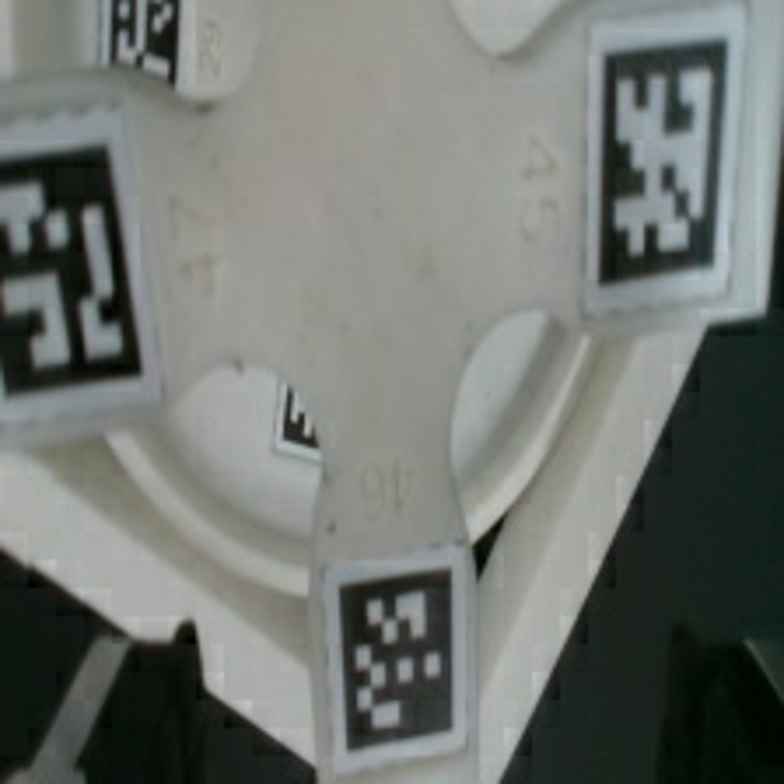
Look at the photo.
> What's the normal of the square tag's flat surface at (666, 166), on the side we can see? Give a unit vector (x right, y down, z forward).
[0.11, 0.35, -0.93]
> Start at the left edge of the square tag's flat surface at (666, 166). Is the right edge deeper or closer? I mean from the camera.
Deeper.
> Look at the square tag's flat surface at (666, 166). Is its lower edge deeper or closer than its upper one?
Deeper.
